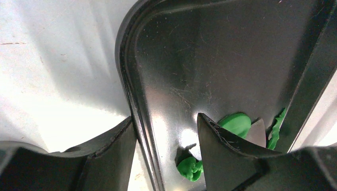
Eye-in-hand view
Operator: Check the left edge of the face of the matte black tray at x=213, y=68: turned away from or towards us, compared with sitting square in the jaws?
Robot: Towards
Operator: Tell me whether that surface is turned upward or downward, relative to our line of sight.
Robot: Down
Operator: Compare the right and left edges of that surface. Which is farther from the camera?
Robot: Right
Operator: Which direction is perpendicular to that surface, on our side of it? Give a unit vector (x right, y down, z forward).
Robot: (0.40, 0.51, -0.76)
